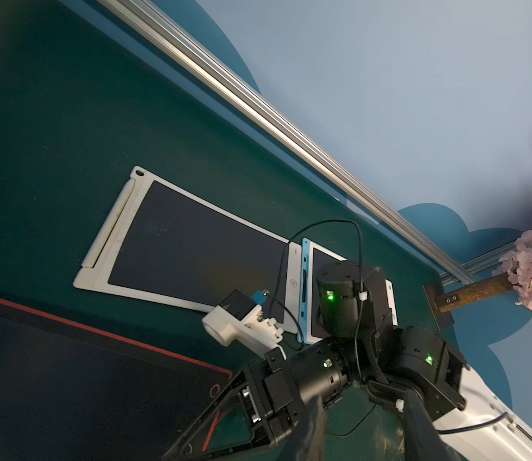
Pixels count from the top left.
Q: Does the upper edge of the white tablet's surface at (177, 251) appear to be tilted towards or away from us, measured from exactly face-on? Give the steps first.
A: Normal (right, down, forward): x=0.49, y=-0.44, z=-0.75
Result: Away.
